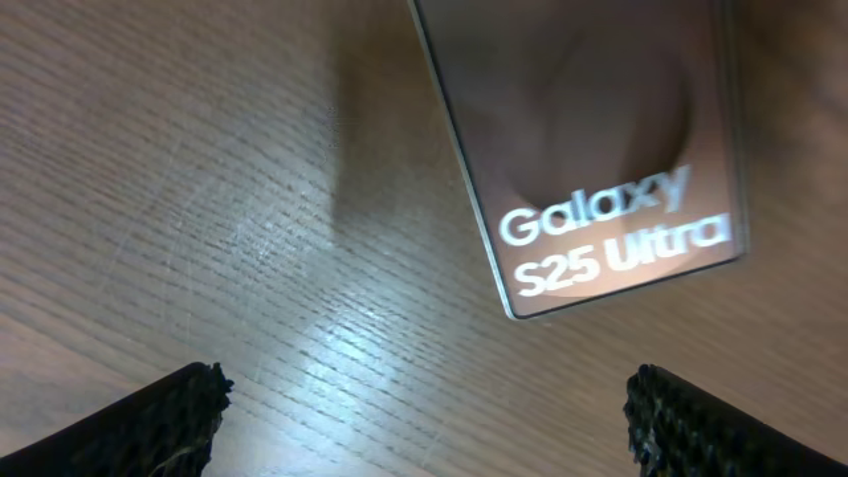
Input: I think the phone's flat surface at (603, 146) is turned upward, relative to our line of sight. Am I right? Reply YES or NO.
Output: NO
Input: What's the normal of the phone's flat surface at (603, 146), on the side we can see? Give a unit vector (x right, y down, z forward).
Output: [-0.04, 0.33, -0.94]
